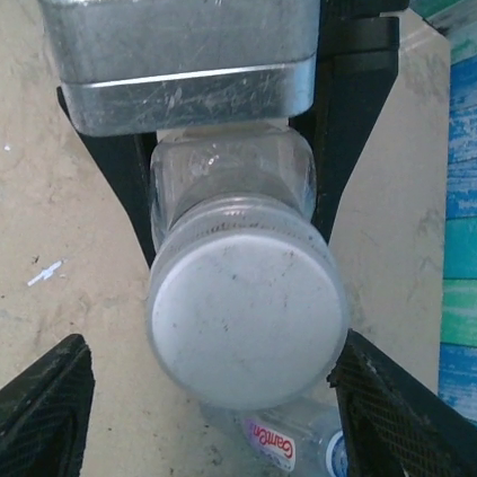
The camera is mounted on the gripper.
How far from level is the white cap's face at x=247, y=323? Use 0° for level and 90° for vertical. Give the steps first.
Normal (right, down, forward): [0.04, 0.30, -0.95]
Up: [0.56, -0.08, -0.82]
Result: 39°
